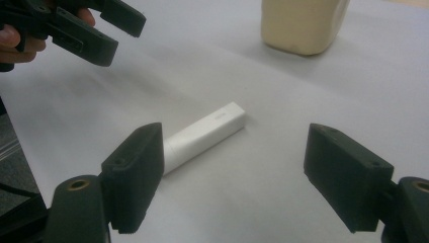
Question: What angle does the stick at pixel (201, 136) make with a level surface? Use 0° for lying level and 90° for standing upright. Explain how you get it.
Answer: Ends: right (244, 111); left (155, 162)
Axis, left to right (right, down, forward): [0.82, -0.45, 0.36]
Up: [-0.10, -0.66, -0.75]
Result: 3°

